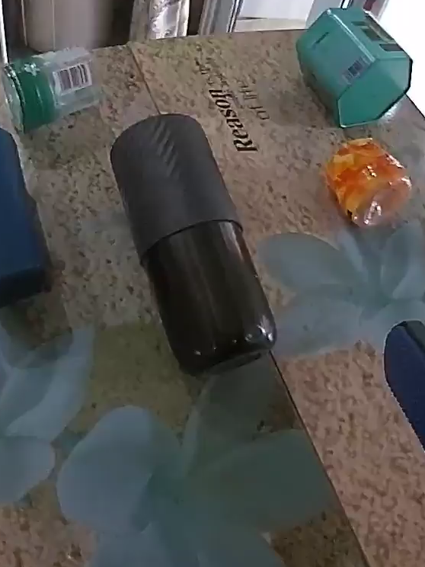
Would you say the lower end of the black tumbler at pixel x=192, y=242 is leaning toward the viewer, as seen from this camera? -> yes
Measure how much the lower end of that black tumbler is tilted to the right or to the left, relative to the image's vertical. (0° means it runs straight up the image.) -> to the right by 18°
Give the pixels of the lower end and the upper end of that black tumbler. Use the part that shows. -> x=232, y=366 and x=152, y=116
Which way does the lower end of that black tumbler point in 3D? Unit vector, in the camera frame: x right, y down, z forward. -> x=0.30, y=0.92, z=-0.23
